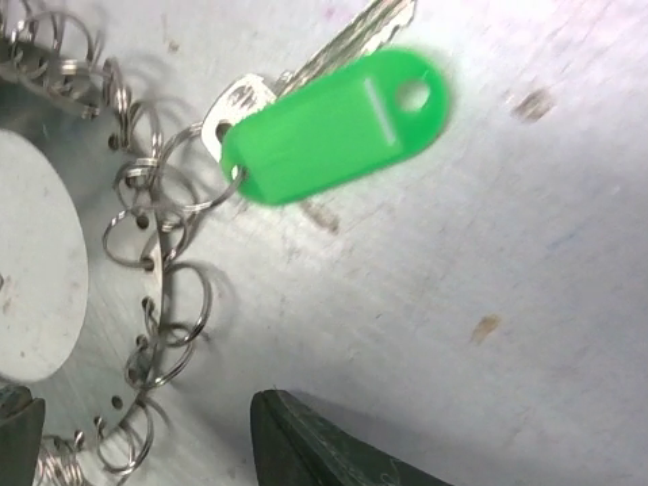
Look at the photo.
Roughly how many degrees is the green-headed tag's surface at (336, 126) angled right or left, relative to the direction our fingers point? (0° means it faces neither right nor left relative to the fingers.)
31° left
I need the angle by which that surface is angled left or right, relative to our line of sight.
13° left
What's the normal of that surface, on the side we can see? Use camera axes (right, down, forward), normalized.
x=-0.24, y=0.30, z=-0.92
